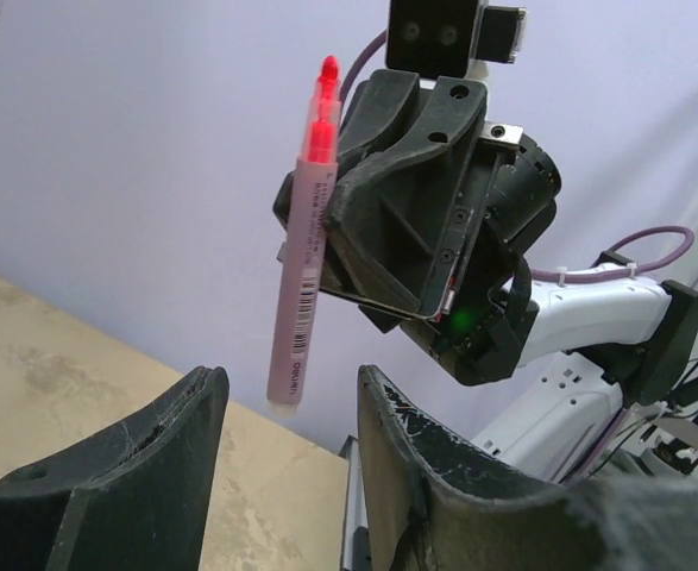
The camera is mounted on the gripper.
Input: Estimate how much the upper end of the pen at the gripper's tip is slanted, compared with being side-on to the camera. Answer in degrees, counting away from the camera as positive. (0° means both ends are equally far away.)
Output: -15
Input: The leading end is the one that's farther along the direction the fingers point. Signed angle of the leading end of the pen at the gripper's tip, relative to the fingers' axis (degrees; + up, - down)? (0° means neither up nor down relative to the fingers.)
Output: 61
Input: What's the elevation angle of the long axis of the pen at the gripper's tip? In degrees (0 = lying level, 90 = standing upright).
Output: 71°
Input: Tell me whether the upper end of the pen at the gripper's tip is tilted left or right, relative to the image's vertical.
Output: right
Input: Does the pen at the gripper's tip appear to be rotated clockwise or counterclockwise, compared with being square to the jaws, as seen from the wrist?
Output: clockwise
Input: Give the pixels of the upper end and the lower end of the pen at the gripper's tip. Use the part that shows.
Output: [333, 56] and [282, 410]
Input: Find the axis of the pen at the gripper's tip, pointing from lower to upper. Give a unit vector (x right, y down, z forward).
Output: (0.16, -0.94, -0.30)
